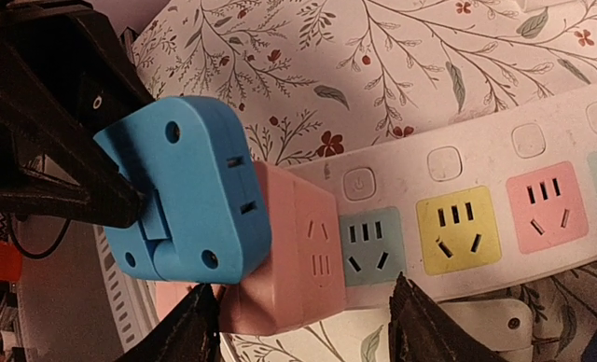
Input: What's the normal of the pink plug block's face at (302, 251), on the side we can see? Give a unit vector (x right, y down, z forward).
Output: (0.87, -0.19, -0.46)
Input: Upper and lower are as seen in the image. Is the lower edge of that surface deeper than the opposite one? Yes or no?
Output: No.
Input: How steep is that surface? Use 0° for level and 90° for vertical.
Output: 88 degrees.
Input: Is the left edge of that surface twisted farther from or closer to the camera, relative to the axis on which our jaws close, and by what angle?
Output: 61 degrees closer.
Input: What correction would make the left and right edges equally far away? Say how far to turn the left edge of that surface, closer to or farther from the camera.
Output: Turn it 61 degrees farther from the camera.
